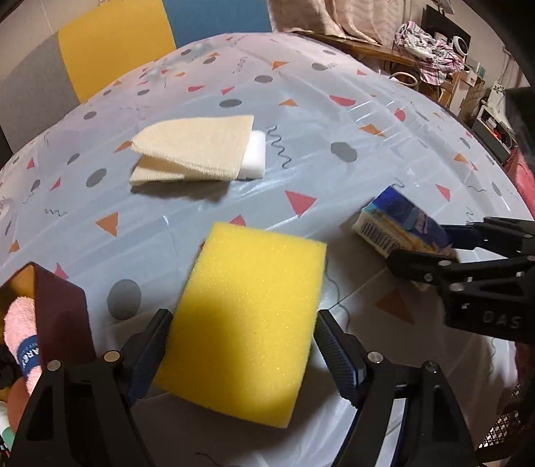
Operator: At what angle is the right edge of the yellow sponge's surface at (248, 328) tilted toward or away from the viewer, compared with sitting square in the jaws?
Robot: 4 deg toward the viewer
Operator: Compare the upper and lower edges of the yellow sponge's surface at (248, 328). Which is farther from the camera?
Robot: the upper edge
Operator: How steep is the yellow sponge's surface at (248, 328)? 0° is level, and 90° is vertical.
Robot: 3 deg
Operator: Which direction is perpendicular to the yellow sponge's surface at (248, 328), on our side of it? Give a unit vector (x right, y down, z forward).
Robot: [0.04, -0.57, -0.82]
